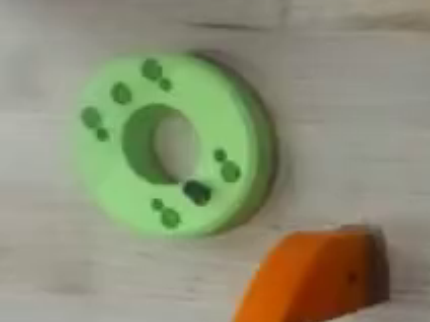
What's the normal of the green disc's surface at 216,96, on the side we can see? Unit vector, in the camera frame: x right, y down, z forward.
x=-0.52, y=-0.03, z=-0.85

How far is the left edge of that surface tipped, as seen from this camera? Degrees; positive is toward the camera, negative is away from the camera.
-31

